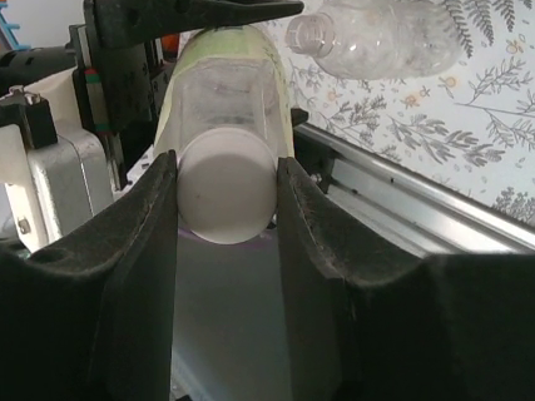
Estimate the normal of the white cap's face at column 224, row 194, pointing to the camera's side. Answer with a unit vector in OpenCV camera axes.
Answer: [0.15, 0.37, -0.92]
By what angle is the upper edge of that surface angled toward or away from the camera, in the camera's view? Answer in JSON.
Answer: {"direction": "toward", "degrees": 21}
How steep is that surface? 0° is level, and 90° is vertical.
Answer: 58°.
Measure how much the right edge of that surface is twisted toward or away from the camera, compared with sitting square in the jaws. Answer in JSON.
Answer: {"direction": "away", "degrees": 5}
